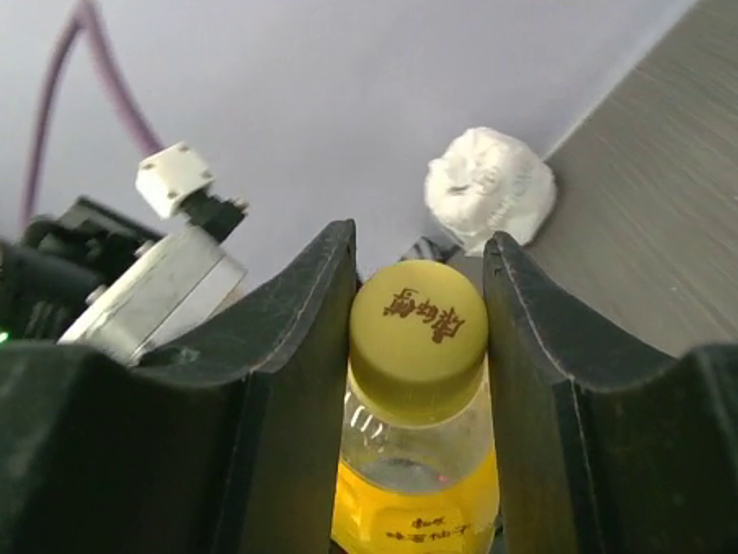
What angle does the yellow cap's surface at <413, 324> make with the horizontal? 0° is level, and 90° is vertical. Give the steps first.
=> Normal (right, down, forward): x=-0.02, y=-0.47, z=-0.88
Up: x=-0.75, y=-0.41, z=-0.52
Result: 49 degrees
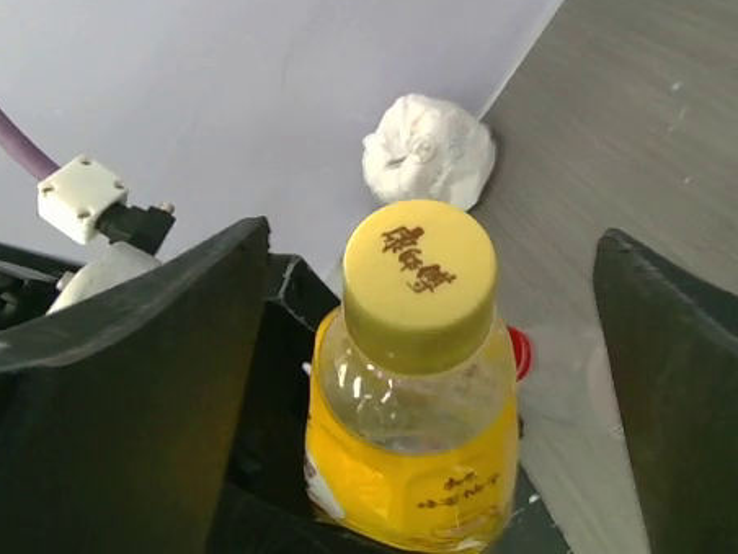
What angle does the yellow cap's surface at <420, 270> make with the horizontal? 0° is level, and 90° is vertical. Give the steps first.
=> Normal (right, down, forward): x=-0.03, y=-0.36, z=-0.93
Up: x=-0.79, y=-0.26, z=-0.55
Result: 51 degrees
